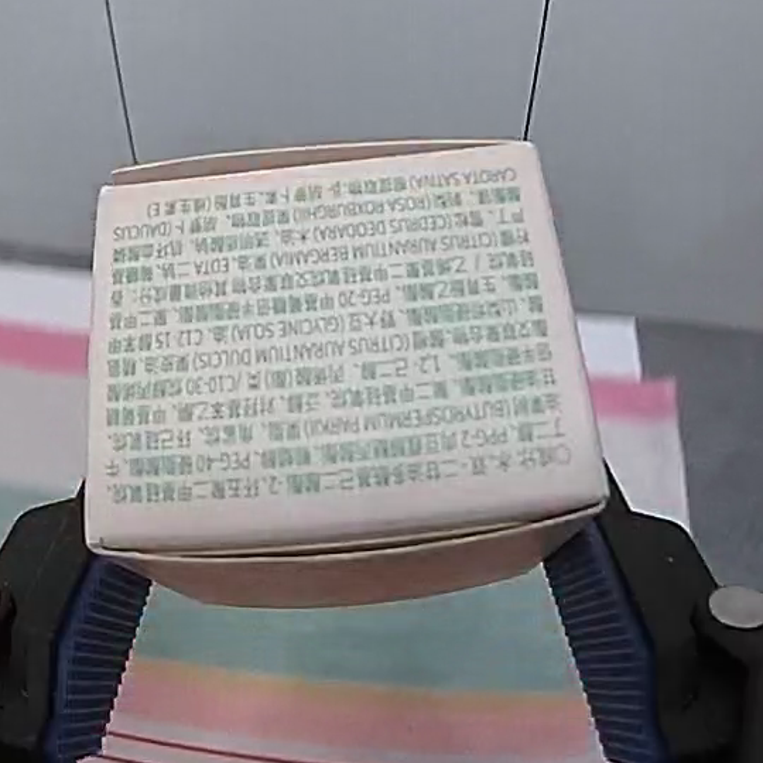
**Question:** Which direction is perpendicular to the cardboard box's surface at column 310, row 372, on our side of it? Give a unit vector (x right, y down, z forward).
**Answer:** [-0.03, -0.39, -0.92]

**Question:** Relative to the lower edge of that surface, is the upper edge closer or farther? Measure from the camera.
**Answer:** Farther.

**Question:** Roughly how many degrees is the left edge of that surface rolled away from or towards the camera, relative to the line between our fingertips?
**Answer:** Away by 4 degrees.

